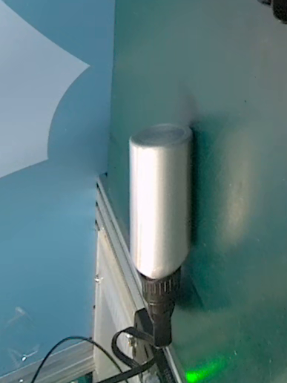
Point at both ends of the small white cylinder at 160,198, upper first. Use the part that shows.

161,124 and 159,279

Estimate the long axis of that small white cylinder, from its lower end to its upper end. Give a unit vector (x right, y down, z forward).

(-0.05, -0.86, -0.51)

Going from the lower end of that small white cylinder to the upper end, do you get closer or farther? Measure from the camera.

Closer

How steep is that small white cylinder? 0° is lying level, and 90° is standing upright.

0 deg

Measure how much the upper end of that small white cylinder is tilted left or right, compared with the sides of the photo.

Right by 1 deg

